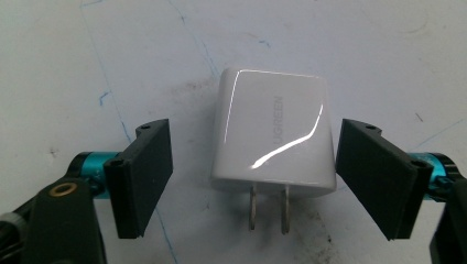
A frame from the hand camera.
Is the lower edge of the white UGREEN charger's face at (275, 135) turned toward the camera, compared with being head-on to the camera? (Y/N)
Y
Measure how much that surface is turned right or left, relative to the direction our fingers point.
right by 5 deg
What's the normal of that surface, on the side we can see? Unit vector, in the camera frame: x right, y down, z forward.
(0.06, -0.39, -0.92)
